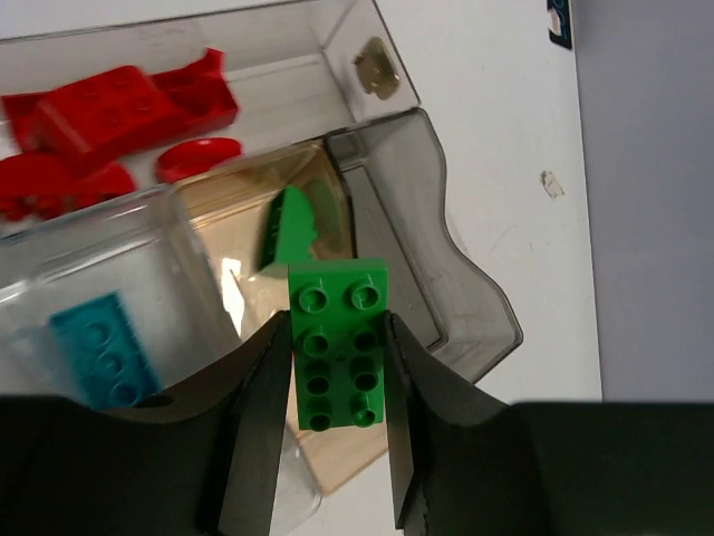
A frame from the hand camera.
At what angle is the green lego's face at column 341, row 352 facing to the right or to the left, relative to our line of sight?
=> 2° to the right
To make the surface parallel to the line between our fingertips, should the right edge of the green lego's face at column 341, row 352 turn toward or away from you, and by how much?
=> Turn it 4° toward me
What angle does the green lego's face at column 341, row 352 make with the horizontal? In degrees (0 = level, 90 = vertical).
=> 34°
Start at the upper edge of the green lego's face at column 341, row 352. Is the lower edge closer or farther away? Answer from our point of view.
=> Farther away
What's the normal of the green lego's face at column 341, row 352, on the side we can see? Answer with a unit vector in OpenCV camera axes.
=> x=0.07, y=0.30, z=-0.95
